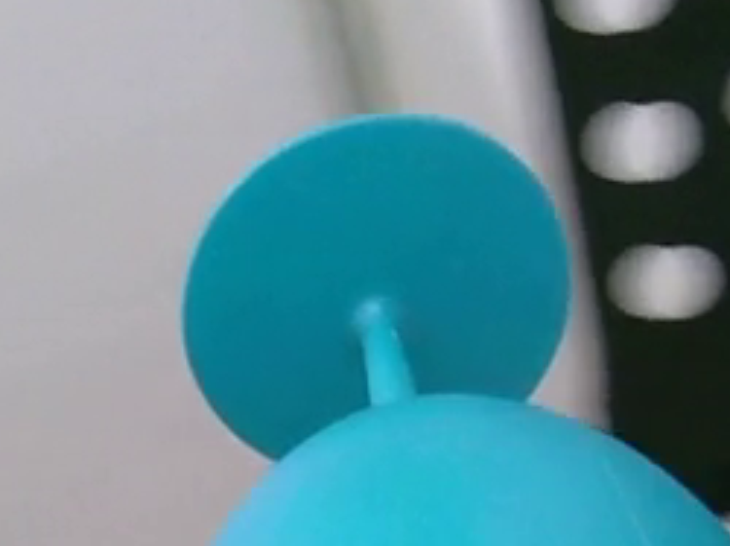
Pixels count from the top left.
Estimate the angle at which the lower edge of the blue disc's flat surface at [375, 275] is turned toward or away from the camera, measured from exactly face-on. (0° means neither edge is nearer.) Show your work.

Normal (right, down, forward): [0.15, 0.13, -0.98]
Result: Away from the camera by 8 degrees

